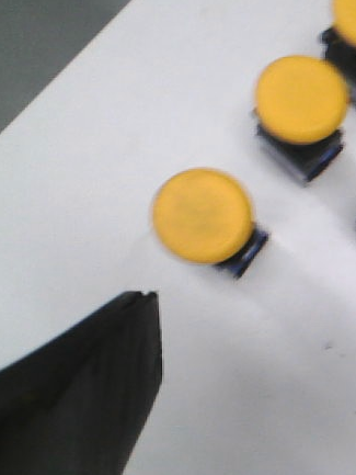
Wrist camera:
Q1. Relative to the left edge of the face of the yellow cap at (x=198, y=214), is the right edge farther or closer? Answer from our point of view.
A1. Closer

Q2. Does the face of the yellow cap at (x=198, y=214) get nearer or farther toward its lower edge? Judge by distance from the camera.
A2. Nearer

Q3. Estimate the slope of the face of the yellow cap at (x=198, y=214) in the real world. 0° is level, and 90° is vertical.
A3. 1 degree

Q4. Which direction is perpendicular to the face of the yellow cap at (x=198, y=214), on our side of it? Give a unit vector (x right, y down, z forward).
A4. [-0.19, -0.18, -0.97]

